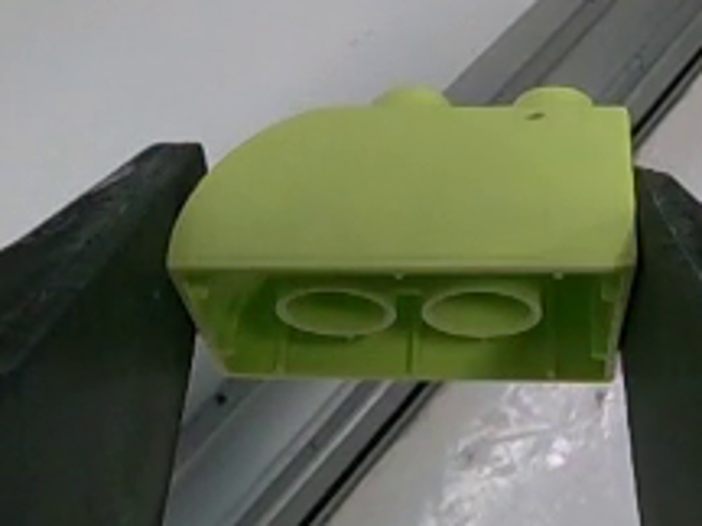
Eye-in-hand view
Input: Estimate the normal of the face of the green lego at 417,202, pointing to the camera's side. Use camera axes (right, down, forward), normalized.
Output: x=-0.12, y=-0.39, z=-0.91
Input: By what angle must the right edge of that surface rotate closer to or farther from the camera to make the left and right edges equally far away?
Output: turn it 5° farther from the camera
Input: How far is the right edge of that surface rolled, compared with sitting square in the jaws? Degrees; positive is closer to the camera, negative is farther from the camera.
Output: 3
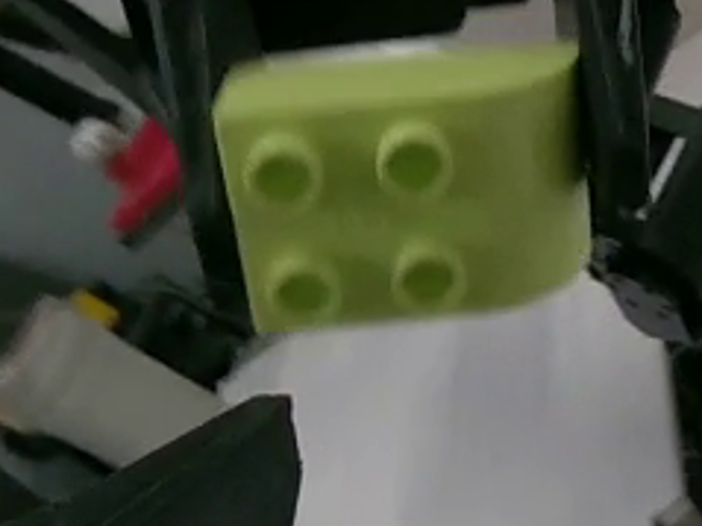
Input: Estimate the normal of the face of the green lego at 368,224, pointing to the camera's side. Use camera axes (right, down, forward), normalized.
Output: x=-0.02, y=0.39, z=-0.92
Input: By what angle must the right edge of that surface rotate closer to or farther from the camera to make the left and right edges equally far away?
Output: turn it 1° farther from the camera
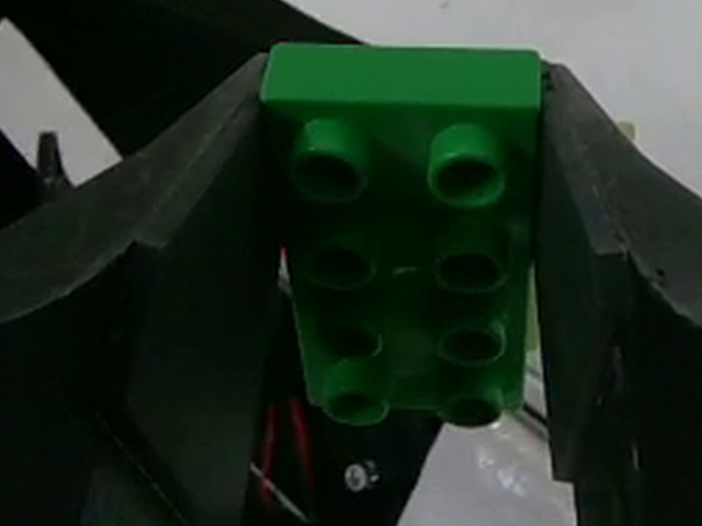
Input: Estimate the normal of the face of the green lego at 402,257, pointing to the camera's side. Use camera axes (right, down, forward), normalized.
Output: x=-0.13, y=0.73, z=-0.67
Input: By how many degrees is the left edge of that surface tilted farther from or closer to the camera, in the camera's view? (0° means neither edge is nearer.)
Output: 8° farther
